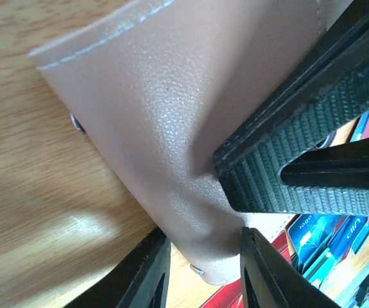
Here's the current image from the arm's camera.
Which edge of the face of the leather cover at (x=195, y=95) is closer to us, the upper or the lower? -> the upper edge
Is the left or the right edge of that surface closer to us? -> the left edge
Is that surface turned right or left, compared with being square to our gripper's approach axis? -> right
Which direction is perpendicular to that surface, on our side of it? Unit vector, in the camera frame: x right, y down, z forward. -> x=0.29, y=0.36, z=-0.89
